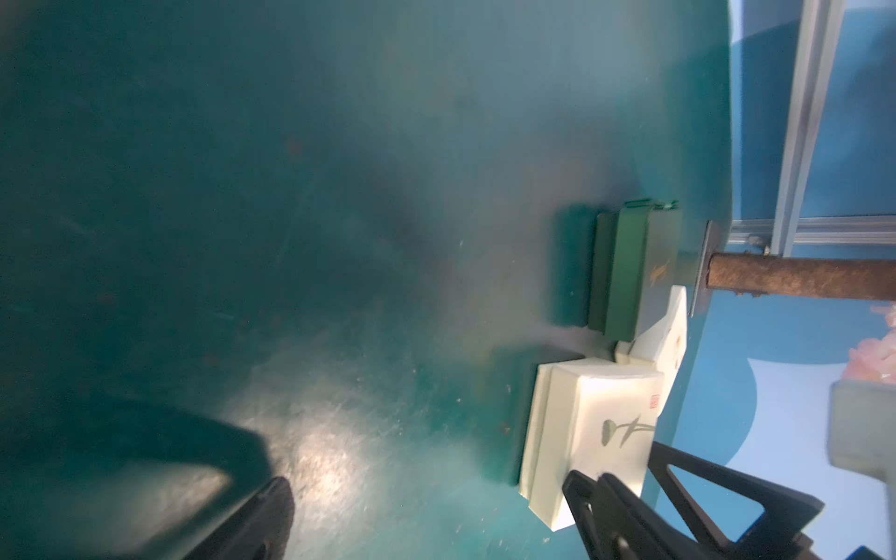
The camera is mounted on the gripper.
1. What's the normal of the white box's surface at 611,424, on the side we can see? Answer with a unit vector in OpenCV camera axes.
[0.48, 0.06, -0.87]
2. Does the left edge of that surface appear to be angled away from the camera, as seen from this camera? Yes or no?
No
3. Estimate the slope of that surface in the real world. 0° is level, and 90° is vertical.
15 degrees
